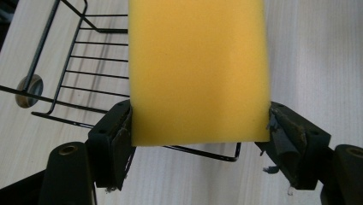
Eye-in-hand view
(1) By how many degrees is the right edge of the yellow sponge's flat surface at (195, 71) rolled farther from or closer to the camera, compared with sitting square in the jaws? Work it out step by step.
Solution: Normal (right, down, forward): x=-0.02, y=-0.03, z=-1.00
Line between the fingertips: x=1.00, y=0.01, z=0.00
Result: Closer by 1 deg.
